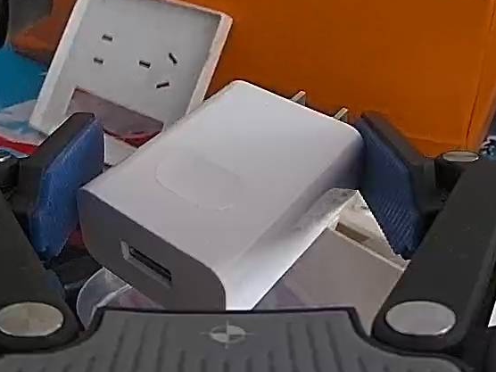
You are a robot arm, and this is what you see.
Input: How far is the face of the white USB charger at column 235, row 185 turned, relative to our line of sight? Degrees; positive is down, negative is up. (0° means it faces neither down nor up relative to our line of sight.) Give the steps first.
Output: Normal (right, down, forward): (0.06, -0.69, -0.72)
Result: -44
